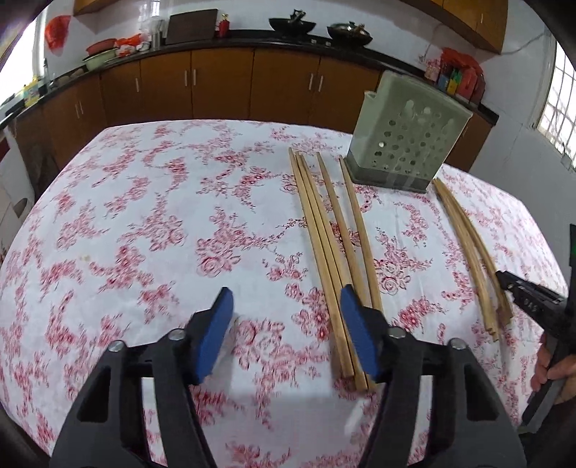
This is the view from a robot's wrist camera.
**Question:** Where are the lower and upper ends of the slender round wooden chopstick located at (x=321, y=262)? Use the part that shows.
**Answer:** (x=348, y=377) and (x=289, y=148)

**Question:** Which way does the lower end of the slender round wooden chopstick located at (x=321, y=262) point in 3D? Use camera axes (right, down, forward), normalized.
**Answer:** x=0.14, y=0.77, z=-0.62

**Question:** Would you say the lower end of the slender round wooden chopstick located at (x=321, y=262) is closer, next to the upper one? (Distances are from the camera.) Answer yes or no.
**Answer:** yes

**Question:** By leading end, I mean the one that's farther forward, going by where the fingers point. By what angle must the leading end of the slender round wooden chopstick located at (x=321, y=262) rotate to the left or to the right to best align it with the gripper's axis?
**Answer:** turn it right by 9 degrees

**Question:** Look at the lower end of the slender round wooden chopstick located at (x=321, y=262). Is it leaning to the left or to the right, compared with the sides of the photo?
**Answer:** right

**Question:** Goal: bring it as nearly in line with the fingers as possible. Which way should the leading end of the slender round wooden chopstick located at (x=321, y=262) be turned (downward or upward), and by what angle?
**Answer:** turn it down by 36 degrees

